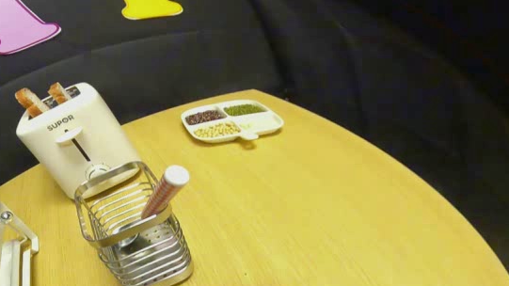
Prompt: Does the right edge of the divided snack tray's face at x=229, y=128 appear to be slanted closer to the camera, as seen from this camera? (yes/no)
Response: Yes

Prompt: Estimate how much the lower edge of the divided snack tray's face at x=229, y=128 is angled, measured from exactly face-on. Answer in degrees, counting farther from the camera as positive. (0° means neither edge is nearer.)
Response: -62

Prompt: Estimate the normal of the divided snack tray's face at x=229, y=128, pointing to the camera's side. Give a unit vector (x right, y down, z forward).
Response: [-0.10, -0.86, -0.51]

